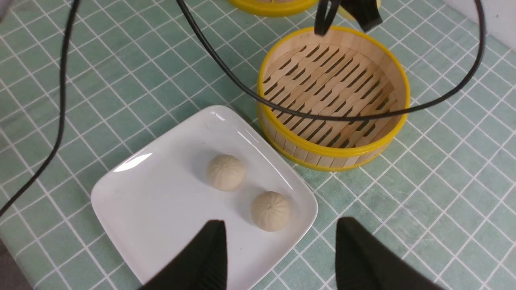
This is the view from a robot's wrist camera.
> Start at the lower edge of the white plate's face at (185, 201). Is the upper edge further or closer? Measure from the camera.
further
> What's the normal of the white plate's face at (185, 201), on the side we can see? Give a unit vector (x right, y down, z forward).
x=0.03, y=-0.45, z=-0.89
